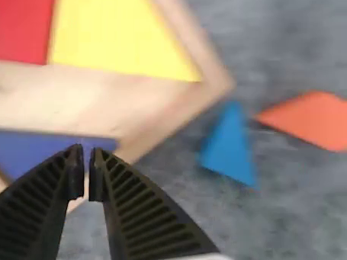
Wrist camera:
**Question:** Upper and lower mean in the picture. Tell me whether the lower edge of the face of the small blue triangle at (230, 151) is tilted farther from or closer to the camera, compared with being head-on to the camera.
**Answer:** Farther

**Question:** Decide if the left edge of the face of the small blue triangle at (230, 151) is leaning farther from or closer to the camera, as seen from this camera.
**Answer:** Closer

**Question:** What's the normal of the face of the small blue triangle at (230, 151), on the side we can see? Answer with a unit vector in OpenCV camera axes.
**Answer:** (0.27, 0.30, -0.92)

